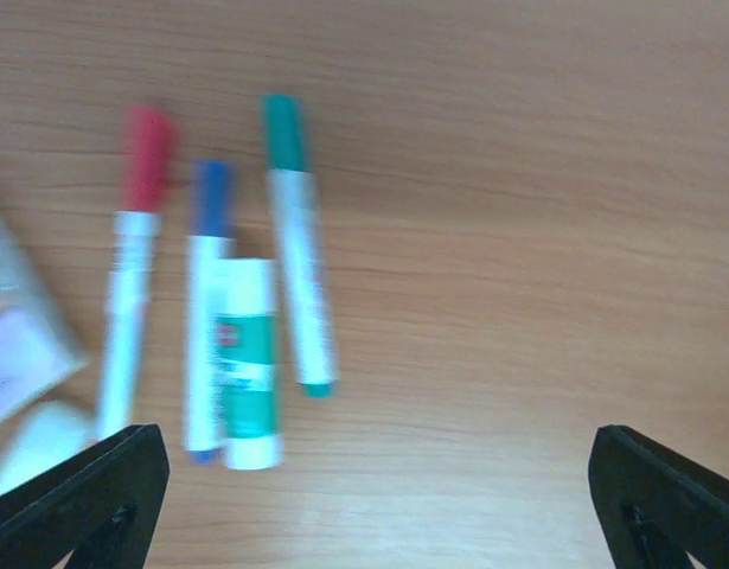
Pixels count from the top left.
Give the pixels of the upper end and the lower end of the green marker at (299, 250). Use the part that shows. (277, 93) and (320, 398)
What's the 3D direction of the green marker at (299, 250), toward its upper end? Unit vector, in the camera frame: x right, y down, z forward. (-0.14, -0.99, -0.03)
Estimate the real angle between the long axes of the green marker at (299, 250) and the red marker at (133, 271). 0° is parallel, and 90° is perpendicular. 17°
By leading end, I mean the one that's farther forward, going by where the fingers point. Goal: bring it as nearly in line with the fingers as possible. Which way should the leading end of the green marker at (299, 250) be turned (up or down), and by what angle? Turn it down by 67°
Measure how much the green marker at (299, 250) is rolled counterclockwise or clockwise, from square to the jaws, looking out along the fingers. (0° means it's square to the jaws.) Counterclockwise by 8°
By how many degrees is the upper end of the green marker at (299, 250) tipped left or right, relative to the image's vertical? Left by 8°
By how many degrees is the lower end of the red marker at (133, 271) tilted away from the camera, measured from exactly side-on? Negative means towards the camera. 4
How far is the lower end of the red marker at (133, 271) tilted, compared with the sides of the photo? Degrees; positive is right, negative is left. -8
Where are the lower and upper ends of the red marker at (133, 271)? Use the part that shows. (110, 438) and (156, 108)
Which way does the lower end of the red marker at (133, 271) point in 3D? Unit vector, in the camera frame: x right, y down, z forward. (-0.15, 0.99, 0.02)
